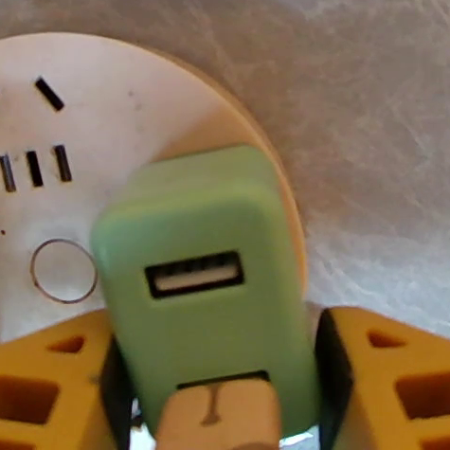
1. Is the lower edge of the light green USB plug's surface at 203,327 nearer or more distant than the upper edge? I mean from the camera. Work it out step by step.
Normal (right, down, forward): [0.02, 0.22, -0.97]
Result: more distant
